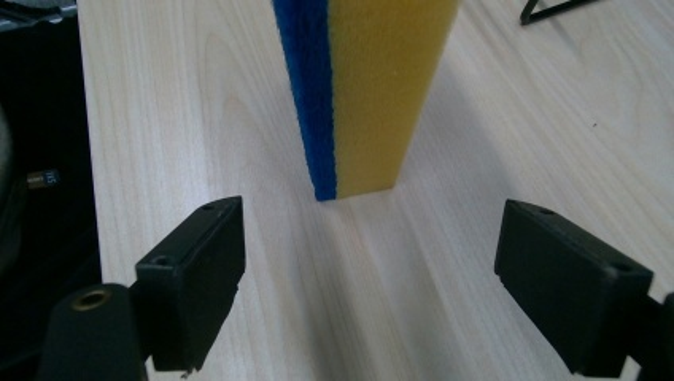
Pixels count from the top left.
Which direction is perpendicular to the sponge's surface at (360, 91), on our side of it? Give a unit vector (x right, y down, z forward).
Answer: (0.22, 0.91, -0.35)
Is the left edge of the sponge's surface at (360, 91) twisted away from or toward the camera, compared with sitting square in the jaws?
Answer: toward the camera
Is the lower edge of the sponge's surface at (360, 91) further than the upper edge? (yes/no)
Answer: yes
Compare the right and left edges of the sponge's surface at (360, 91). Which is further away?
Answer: the right edge
